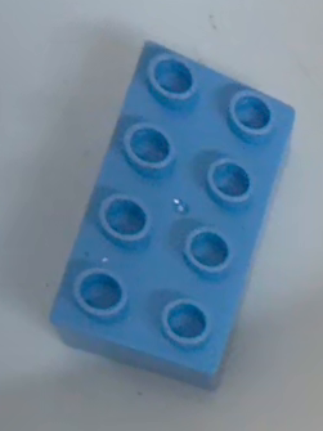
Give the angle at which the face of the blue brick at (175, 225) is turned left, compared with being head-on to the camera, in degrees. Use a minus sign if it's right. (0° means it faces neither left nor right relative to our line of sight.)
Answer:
3
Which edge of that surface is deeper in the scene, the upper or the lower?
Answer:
Upper
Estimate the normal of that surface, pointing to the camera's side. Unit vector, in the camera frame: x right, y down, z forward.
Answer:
(-0.05, -0.34, -0.94)
